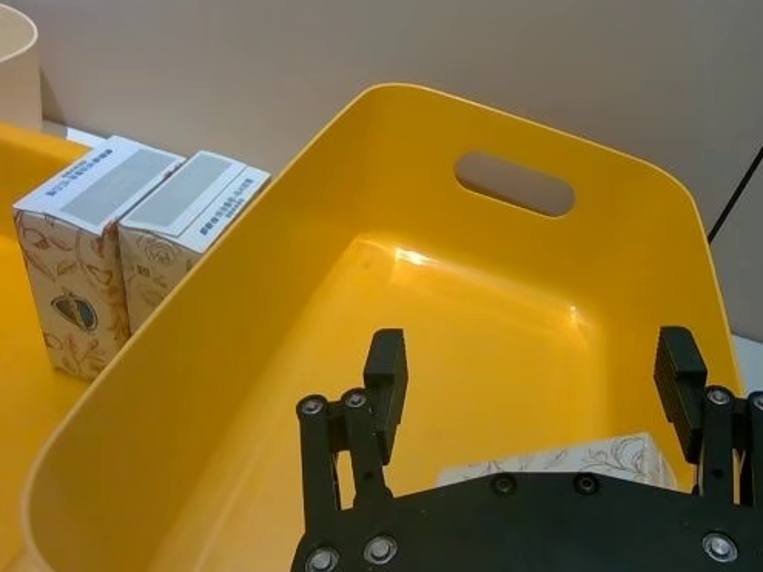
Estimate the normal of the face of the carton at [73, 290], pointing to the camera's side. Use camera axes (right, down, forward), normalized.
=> x=-0.28, y=0.64, z=-0.72
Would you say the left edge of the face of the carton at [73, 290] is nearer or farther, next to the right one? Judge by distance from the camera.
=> Farther.
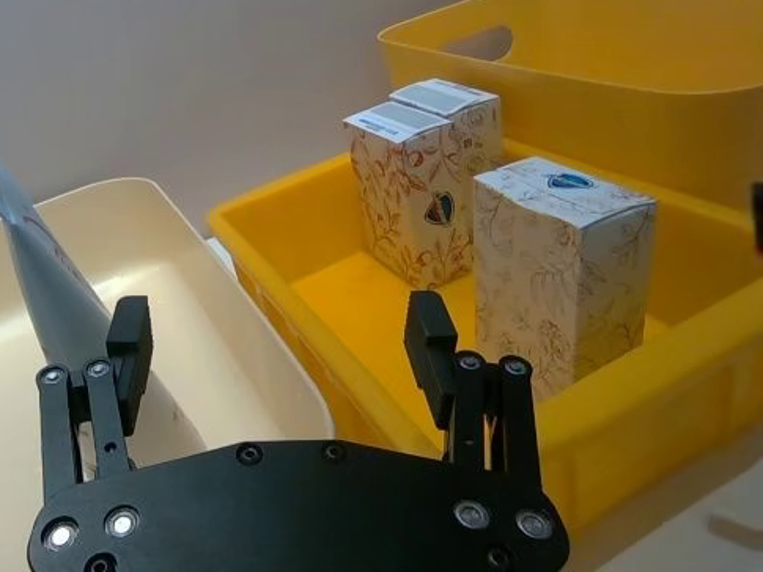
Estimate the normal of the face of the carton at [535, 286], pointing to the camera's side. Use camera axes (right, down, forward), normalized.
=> x=-0.87, y=0.33, z=-0.36
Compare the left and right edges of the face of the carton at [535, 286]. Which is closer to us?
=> Right.
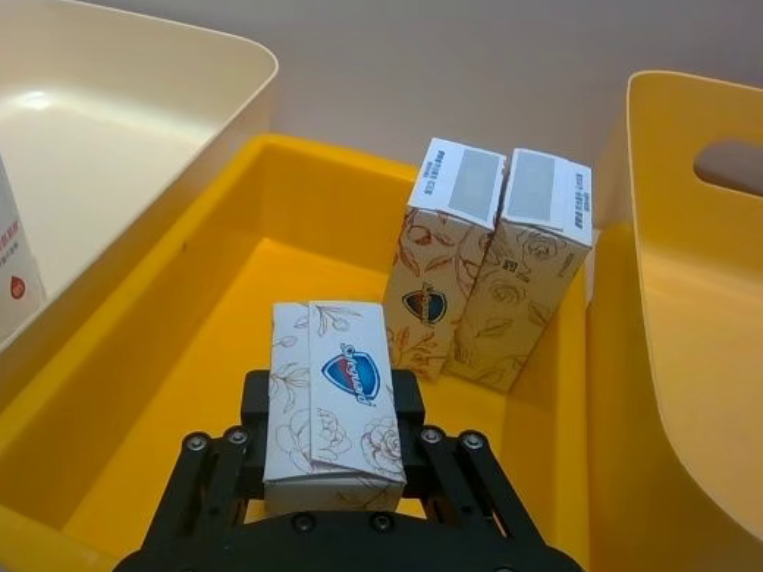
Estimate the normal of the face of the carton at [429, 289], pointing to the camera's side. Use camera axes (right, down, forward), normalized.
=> x=-0.26, y=0.62, z=-0.74
